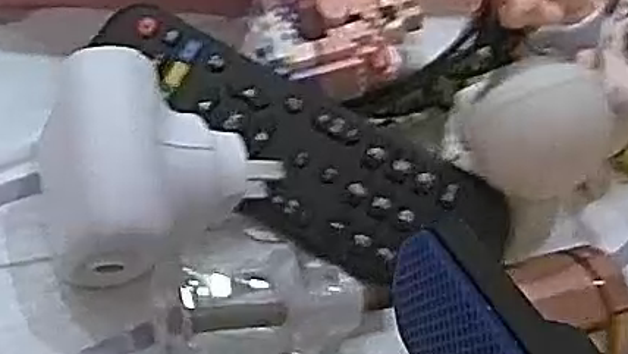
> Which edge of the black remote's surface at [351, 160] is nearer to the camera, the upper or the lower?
Lower
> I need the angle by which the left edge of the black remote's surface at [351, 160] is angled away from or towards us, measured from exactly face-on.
7 degrees towards
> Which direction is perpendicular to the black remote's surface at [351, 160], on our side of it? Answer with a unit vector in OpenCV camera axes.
x=0.09, y=-0.21, z=-0.97
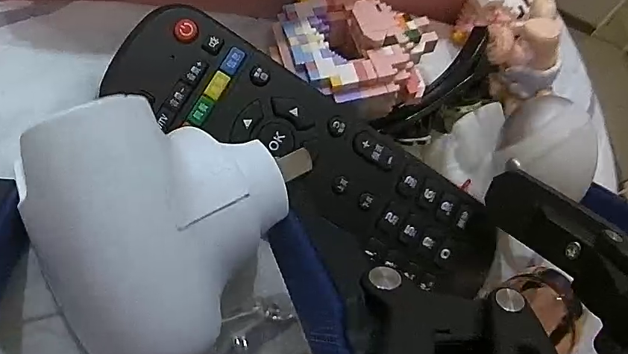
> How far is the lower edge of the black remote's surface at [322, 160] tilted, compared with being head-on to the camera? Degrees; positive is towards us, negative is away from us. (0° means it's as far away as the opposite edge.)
3
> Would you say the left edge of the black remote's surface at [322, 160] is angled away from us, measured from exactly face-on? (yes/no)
No
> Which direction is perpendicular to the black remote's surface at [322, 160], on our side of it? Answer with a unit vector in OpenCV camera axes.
x=0.34, y=-0.02, z=-0.94
